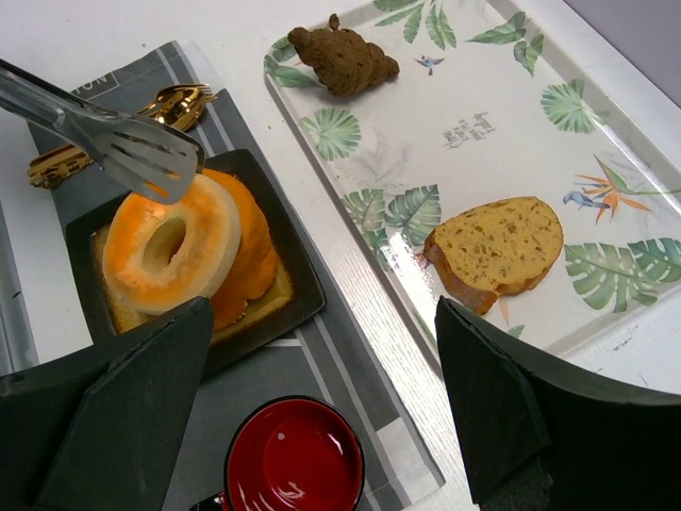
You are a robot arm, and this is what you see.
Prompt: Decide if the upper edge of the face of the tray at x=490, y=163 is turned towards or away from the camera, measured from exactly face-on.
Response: away

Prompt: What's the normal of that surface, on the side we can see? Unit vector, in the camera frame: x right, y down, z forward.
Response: (-0.05, -0.38, -0.93)

